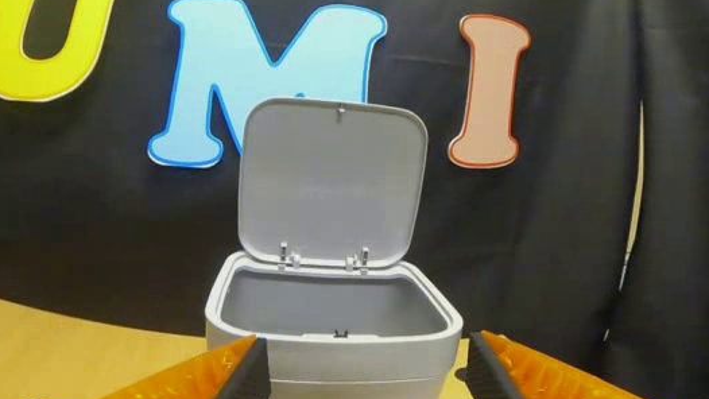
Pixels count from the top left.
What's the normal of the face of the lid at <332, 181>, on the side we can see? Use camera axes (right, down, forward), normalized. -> (0.13, 0.32, -0.94)
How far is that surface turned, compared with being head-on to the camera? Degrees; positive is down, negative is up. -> 16
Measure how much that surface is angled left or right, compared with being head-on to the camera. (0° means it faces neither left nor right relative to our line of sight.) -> Right by 5°.
